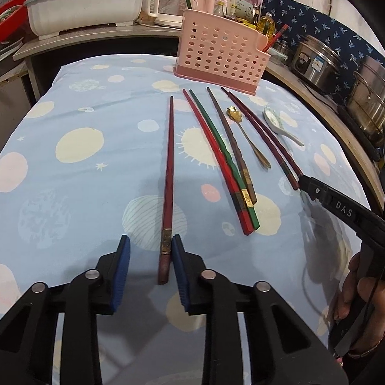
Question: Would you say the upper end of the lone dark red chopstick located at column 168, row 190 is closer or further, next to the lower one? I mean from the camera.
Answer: Further.

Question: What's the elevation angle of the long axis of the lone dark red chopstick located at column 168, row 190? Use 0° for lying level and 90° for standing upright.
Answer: 1°.

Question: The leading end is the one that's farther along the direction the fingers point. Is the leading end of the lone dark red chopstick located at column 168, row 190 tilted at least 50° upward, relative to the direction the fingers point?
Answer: Nope.

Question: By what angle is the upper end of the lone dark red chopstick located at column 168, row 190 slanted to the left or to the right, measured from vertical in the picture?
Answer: 3° right.

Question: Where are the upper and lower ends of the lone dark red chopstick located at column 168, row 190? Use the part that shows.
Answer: column 171, row 96 and column 162, row 285

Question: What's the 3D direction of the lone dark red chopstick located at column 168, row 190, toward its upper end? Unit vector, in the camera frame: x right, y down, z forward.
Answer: x=-0.03, y=-0.83, z=0.56

